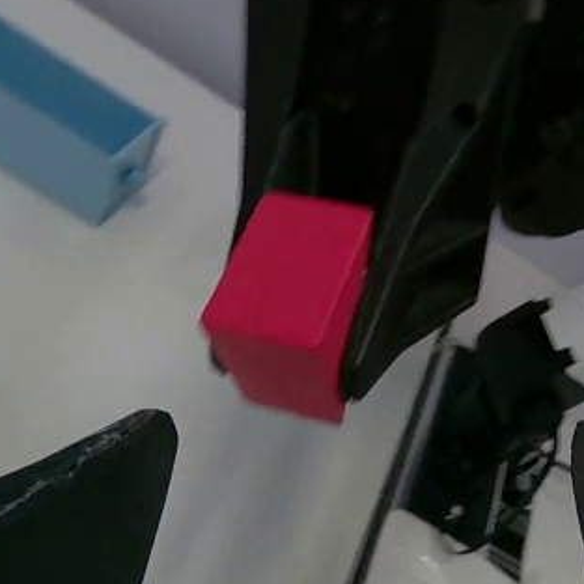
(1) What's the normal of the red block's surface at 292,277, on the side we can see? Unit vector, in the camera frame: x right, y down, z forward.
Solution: (-0.23, -0.51, -0.83)
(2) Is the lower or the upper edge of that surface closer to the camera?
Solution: lower
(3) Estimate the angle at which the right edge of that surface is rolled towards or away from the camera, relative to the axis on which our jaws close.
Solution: towards by 6 deg
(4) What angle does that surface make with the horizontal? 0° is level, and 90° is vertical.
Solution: 38 deg
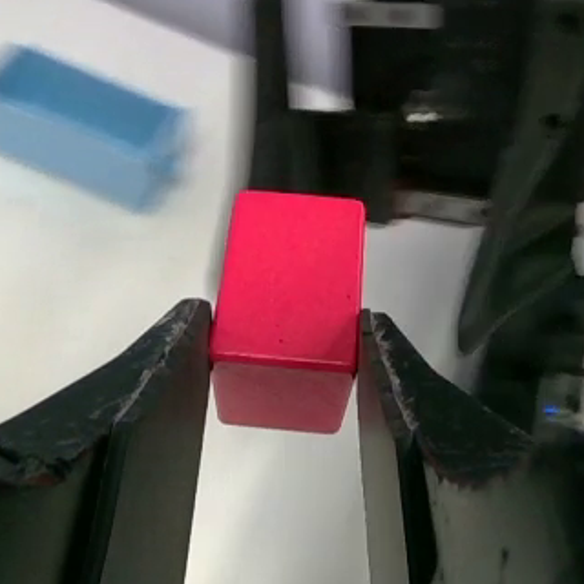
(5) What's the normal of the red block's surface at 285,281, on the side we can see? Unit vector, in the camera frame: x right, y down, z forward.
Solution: (0.04, -0.45, -0.89)
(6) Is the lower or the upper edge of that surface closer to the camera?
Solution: lower
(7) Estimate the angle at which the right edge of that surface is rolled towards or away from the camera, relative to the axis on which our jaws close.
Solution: away by 4 deg
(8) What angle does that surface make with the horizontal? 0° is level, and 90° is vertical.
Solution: 10 deg
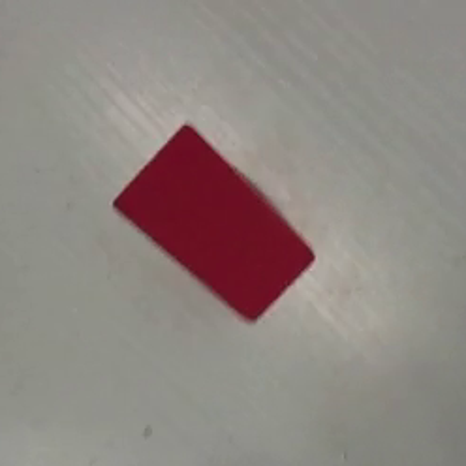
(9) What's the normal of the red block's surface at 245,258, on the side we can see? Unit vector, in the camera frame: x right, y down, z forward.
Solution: (0.09, 0.15, -0.99)
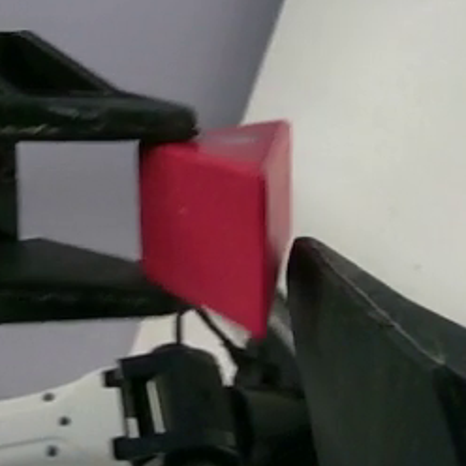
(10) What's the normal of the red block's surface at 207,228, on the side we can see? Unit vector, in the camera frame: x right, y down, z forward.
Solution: (-0.70, 0.13, -0.70)
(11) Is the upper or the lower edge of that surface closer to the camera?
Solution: upper
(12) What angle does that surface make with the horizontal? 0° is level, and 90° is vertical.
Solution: 22 deg
